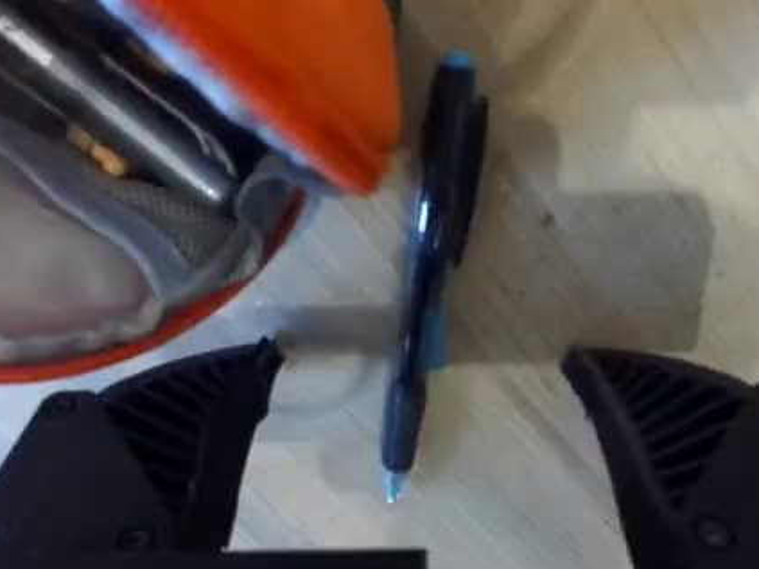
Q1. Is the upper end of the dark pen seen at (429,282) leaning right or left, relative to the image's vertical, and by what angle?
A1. 10 deg right

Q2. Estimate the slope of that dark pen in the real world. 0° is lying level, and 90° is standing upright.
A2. 1 deg

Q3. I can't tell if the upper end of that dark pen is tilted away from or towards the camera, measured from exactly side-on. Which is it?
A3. Towards the camera

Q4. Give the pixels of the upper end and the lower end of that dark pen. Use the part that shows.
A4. (470,54) and (388,501)

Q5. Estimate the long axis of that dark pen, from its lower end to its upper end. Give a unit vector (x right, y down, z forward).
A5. x=0.13, y=-0.90, z=-0.43

